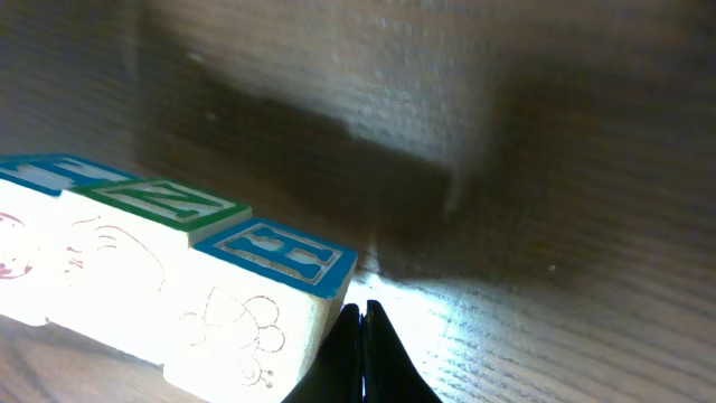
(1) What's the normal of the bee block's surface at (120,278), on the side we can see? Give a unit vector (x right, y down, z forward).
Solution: (-0.22, 0.17, -0.96)
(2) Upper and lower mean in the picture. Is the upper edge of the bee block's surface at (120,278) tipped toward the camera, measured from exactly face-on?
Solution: Yes.
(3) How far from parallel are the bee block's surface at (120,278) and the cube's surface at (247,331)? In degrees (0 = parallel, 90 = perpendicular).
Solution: 1°.
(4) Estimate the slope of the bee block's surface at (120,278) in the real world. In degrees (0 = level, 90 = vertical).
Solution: 8°.
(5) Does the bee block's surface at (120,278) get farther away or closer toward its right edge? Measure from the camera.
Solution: Closer.
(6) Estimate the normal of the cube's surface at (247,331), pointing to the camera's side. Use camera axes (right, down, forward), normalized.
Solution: (-0.24, 0.17, -0.96)
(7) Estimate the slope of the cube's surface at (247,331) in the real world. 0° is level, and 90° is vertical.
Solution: 7°.
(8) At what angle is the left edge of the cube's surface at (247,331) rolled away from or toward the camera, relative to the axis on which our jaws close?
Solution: 14° away.
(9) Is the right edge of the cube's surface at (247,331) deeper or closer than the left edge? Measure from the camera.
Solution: Closer.
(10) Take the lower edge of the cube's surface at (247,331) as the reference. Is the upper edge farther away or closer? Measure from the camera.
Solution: Closer.
